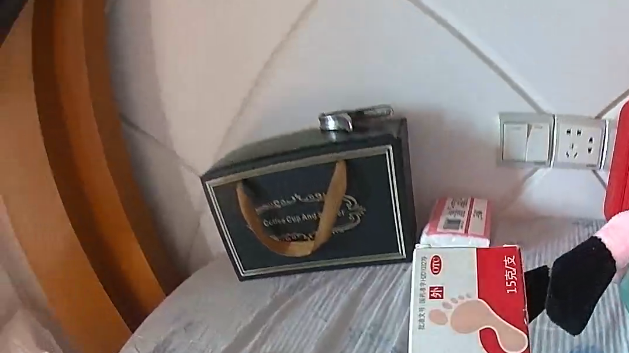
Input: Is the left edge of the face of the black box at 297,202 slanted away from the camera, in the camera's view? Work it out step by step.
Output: Normal (right, down, forward): [-0.25, 0.37, -0.90]
Result: yes
